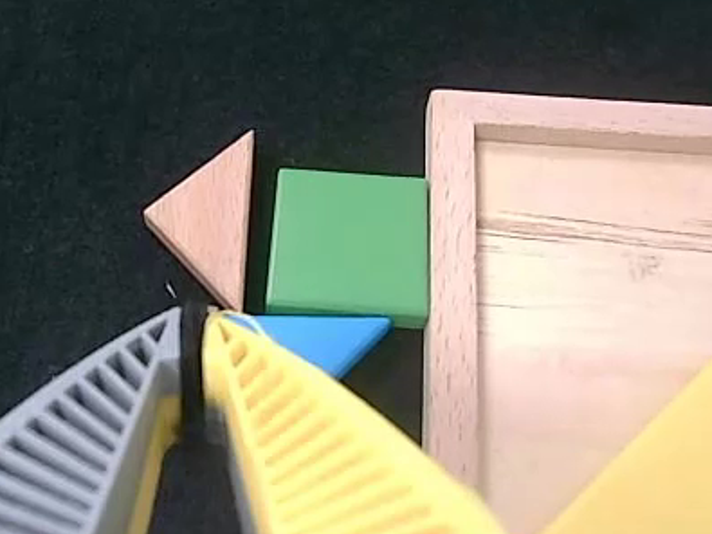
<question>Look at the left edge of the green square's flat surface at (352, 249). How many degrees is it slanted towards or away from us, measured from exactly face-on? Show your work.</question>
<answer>Normal (right, down, forward): x=0.11, y=-0.38, z=-0.92
Result: towards us by 7 degrees</answer>
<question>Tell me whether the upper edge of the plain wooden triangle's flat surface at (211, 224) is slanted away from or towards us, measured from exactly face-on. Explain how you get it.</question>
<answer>Normal (right, down, forward): x=0.12, y=-0.40, z=-0.91
Result: away from us</answer>
